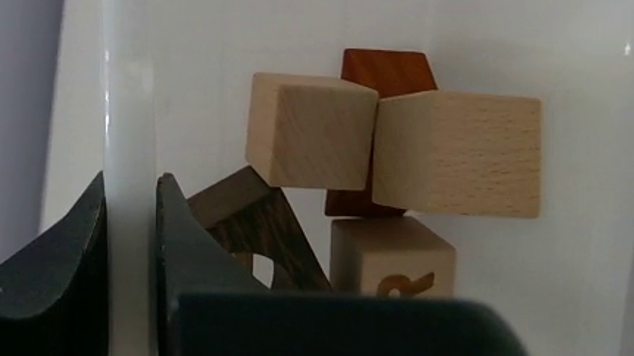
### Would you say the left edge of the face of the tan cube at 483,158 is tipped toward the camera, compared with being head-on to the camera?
Yes

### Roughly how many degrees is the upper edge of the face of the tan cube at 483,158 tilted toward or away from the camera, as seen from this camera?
Toward by 4°

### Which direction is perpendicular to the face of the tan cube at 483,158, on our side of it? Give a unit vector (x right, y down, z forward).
(0.29, 0.09, -0.95)

